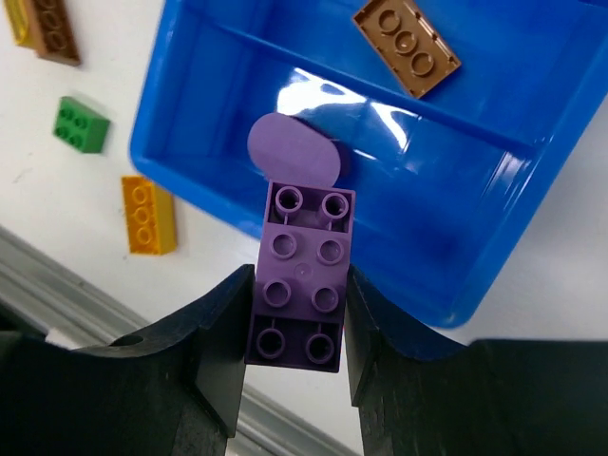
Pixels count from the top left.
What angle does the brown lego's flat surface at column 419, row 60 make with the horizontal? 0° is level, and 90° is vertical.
2°

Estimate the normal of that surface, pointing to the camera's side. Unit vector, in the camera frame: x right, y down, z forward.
(-0.38, 0.20, -0.90)

